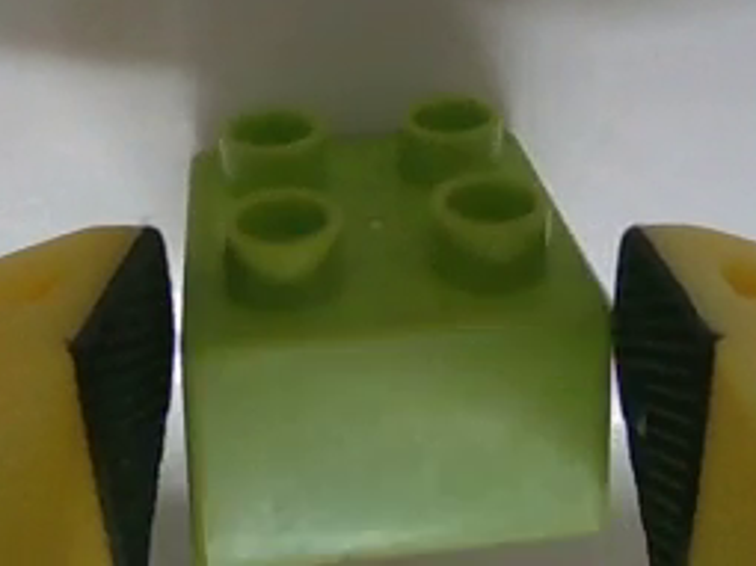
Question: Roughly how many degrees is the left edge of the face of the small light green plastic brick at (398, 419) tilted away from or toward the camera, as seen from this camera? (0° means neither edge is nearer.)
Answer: toward the camera by 8 degrees

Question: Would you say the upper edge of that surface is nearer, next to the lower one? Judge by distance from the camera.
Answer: yes

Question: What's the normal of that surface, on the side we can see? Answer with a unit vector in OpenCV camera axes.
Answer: (0.10, 0.50, -0.86)

